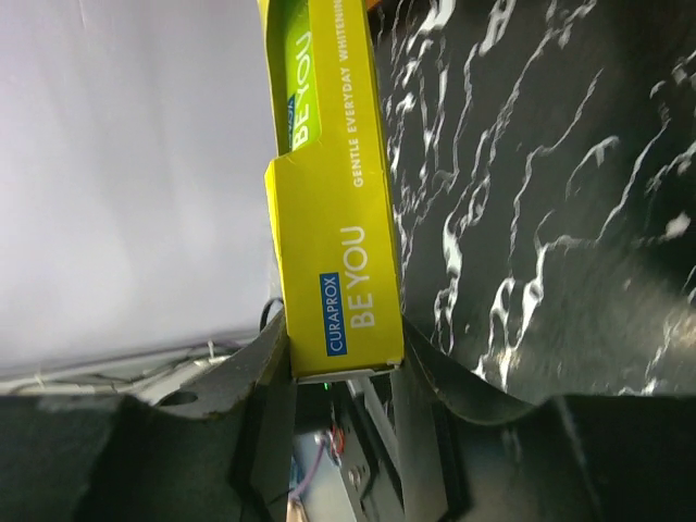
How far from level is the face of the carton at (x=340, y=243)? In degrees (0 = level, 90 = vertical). 68°
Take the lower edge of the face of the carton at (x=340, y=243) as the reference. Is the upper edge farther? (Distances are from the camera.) Yes
